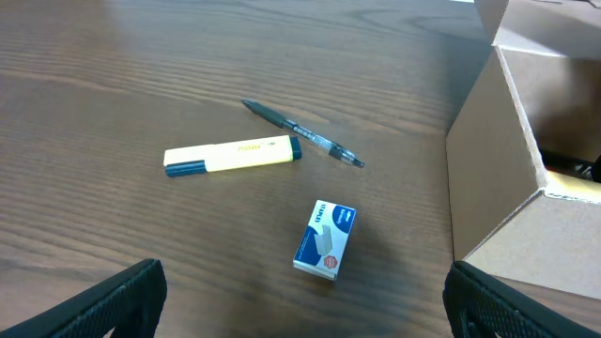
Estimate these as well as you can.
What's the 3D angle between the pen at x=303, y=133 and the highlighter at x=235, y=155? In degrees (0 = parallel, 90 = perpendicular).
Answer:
48°
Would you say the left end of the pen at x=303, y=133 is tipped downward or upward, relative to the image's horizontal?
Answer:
up
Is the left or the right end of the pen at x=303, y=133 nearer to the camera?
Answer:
right
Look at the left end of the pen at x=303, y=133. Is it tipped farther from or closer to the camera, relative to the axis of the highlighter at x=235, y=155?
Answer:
farther
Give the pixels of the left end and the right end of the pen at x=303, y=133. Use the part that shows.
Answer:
x=241, y=100 and x=364, y=165
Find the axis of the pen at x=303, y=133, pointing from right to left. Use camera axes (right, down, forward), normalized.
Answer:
x=-0.80, y=-0.47, z=0.36
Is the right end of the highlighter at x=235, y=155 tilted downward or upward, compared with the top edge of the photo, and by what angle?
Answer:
up by 8°
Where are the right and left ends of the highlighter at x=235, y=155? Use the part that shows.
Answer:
x=300, y=147 and x=164, y=165
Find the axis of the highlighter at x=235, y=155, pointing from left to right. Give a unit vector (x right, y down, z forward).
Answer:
x=0.98, y=-0.14, z=0.15
